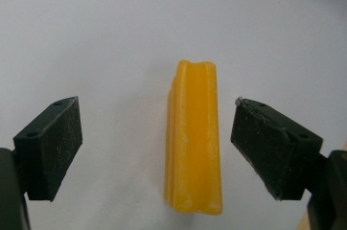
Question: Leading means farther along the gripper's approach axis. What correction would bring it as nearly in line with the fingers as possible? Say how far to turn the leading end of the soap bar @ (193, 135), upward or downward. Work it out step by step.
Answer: Ends: upper (195, 60); lower (191, 213)
Axis, lower to upper (right, down, forward): x=0.05, y=-0.95, z=0.31
Fingers: x=-0.13, y=-0.30, z=0.94
Result: turn it 55° down

